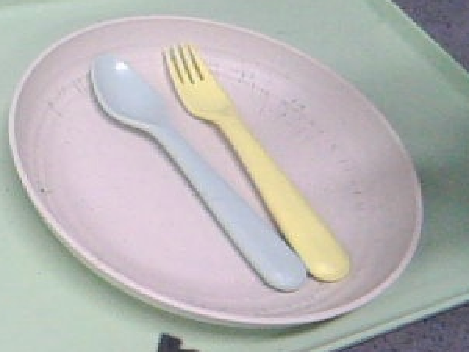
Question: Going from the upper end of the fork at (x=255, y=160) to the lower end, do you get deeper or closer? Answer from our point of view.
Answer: closer

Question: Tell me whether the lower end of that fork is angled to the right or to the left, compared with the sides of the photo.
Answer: right

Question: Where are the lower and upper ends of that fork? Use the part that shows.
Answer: (x=342, y=277) and (x=171, y=46)

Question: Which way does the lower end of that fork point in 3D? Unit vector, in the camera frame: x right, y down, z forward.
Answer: x=0.49, y=0.70, z=-0.52

